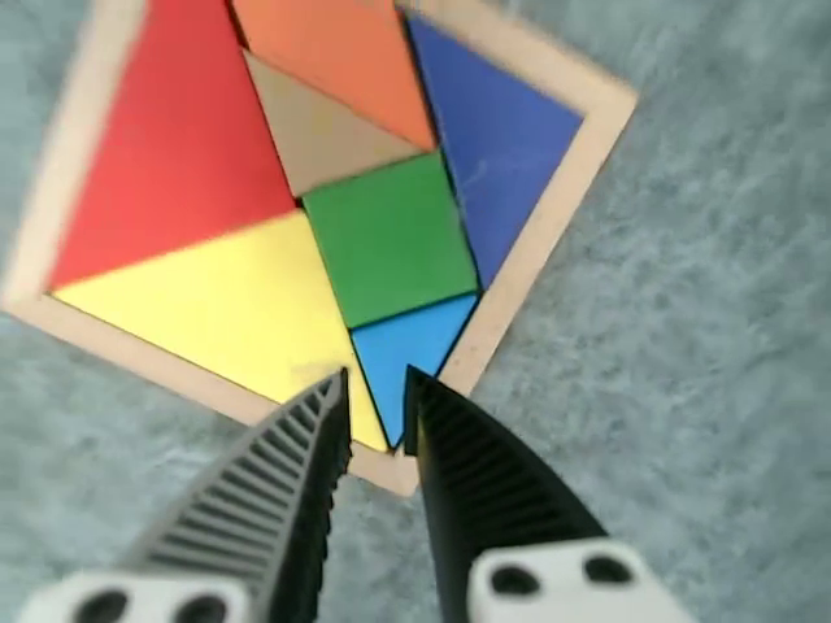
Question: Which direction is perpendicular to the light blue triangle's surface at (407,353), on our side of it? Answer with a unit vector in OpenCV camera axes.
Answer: [0.04, 0.31, -0.95]

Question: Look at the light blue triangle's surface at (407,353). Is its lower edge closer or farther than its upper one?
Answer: Farther

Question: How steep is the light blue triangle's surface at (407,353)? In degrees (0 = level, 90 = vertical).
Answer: 2 degrees

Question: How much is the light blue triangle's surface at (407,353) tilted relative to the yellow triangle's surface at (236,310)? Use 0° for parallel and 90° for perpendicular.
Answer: 4 degrees

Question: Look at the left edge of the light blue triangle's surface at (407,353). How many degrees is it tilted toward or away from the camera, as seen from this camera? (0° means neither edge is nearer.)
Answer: 2 degrees toward the camera

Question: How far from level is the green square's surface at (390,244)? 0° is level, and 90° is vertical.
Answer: 3 degrees

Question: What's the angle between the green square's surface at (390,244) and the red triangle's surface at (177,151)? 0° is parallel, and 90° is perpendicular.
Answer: 2 degrees

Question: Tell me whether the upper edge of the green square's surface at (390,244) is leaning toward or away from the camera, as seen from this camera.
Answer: Toward the camera

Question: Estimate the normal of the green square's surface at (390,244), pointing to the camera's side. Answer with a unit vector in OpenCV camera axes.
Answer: [0.02, 0.27, -0.96]

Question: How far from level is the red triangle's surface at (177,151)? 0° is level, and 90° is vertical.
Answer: 1 degree

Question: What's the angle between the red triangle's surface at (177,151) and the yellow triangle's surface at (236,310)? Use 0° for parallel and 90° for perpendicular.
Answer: 2 degrees

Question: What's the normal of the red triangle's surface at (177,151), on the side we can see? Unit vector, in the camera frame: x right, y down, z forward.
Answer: [0.00, 0.29, -0.96]

